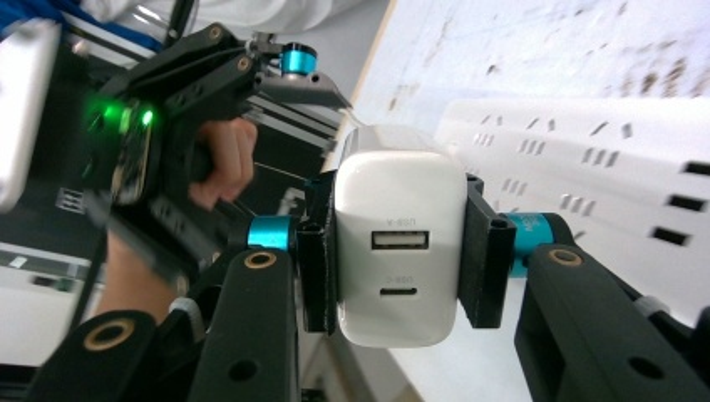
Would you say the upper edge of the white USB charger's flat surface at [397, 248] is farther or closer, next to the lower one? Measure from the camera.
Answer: Closer.
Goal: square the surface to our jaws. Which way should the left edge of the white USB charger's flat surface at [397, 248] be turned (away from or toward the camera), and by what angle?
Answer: 0°.
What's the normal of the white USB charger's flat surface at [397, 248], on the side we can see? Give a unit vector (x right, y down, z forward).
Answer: x=0.01, y=0.26, z=-0.96
